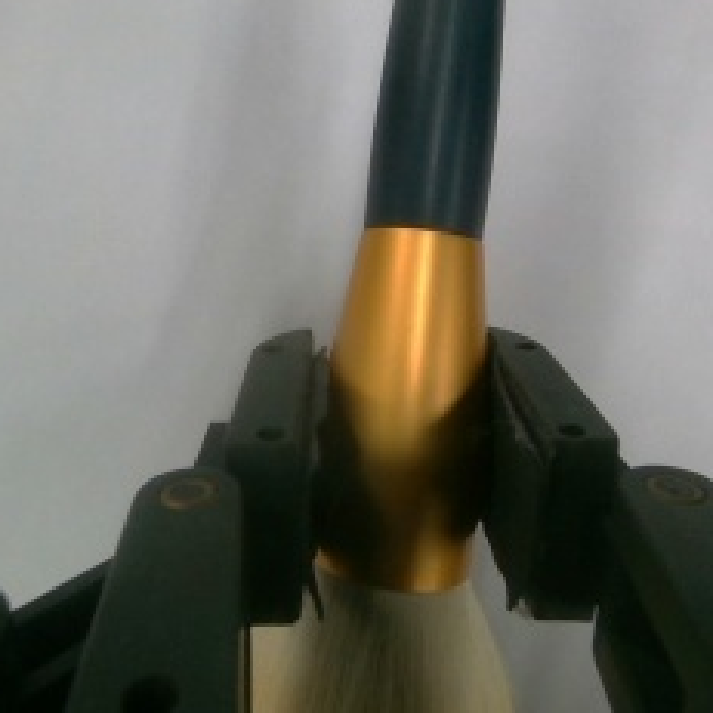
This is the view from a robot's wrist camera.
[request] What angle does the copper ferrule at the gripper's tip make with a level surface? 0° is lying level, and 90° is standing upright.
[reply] 5 degrees
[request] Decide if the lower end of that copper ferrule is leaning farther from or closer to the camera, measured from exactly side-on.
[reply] farther from the camera
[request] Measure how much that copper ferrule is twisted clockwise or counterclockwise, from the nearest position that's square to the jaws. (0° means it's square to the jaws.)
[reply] 1 degree clockwise
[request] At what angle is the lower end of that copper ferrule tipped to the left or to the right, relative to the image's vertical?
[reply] 2 degrees to the left
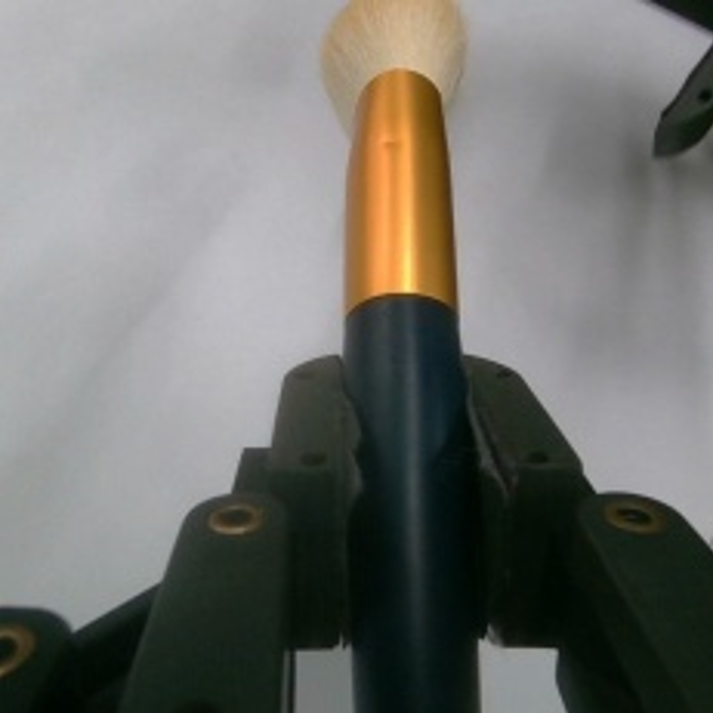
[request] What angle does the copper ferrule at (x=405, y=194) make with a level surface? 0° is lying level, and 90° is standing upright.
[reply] 9 degrees
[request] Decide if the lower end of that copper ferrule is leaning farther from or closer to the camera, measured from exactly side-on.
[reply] closer to the camera
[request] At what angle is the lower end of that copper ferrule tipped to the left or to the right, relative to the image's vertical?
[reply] 3 degrees to the right
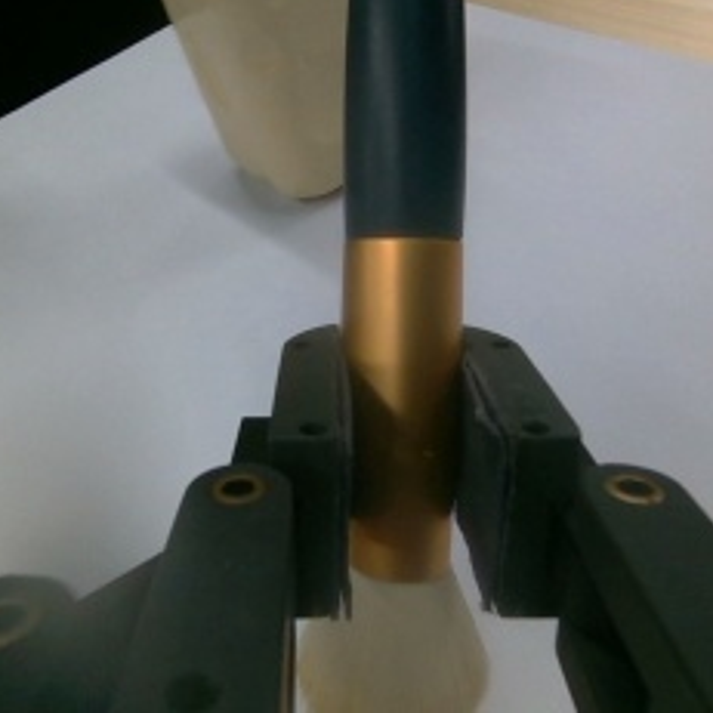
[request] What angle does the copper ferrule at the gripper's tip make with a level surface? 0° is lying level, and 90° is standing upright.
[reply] 62 degrees
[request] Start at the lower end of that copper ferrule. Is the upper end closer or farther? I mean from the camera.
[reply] closer
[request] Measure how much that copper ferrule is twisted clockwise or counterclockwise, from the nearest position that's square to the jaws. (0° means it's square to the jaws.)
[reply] 3 degrees counterclockwise
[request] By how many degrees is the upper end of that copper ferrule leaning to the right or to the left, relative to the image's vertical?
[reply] 0 degrees
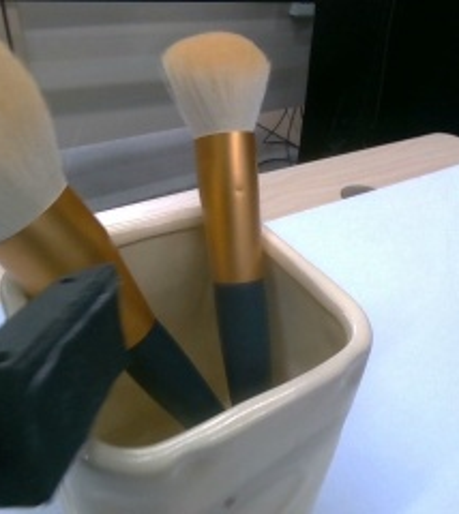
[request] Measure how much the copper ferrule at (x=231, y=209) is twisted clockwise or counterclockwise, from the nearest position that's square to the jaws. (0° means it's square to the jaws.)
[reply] 5 degrees counterclockwise
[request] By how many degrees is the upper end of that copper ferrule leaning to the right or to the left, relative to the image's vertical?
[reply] 5 degrees to the left
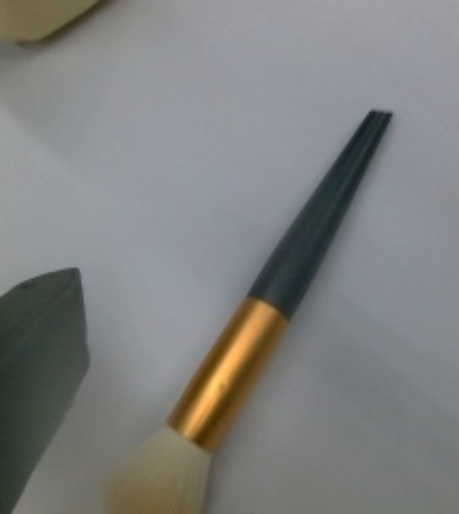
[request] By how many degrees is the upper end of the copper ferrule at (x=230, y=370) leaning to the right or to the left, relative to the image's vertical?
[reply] 32 degrees to the right
